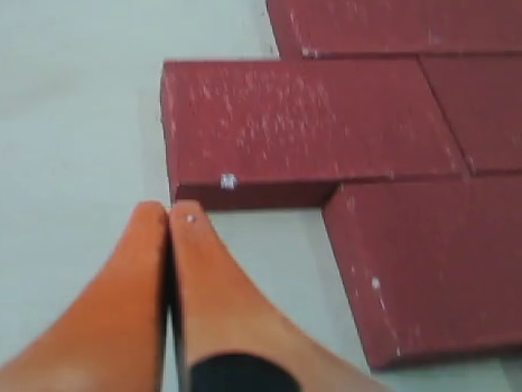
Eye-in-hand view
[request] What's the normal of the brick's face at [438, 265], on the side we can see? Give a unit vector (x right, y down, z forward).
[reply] x=0.22, y=-0.45, z=-0.86
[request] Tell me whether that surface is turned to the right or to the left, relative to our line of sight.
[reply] Right
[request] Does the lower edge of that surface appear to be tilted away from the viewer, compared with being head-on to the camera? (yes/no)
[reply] No
